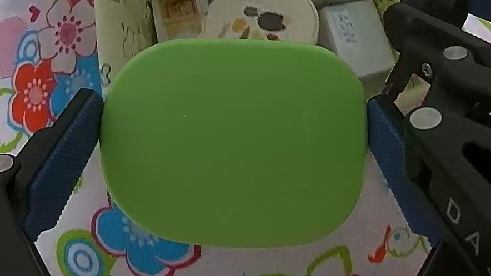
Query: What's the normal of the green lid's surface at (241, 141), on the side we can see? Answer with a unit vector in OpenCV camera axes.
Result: [0.02, 0.13, -0.99]
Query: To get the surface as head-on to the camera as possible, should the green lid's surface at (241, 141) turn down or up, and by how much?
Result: Turn it up by 8 deg.
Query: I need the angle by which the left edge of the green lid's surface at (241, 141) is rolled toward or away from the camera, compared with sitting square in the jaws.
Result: Away by 2 deg.
